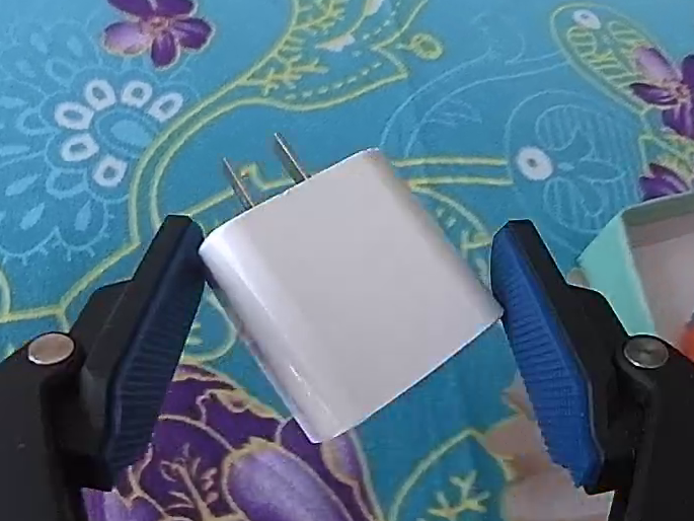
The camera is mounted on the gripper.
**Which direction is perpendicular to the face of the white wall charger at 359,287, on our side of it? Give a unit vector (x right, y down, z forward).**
[0.18, -0.27, -0.95]

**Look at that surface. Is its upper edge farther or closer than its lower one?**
Farther

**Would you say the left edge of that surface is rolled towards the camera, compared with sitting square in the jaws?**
Yes

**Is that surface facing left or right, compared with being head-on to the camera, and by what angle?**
Right by 12°

